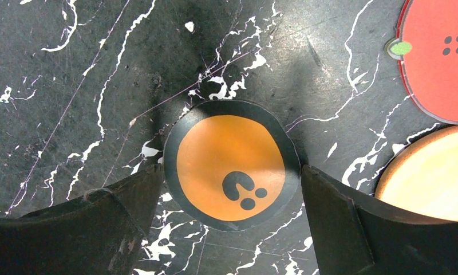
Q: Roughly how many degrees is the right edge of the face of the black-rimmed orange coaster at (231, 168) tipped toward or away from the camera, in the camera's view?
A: 3° toward
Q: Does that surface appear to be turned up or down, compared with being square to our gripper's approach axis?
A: up
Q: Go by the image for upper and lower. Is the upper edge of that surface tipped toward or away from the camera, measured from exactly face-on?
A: toward
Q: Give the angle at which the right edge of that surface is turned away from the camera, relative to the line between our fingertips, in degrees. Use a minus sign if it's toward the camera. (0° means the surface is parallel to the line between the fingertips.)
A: -1
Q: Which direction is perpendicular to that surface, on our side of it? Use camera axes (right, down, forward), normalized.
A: x=-0.05, y=0.42, z=-0.91
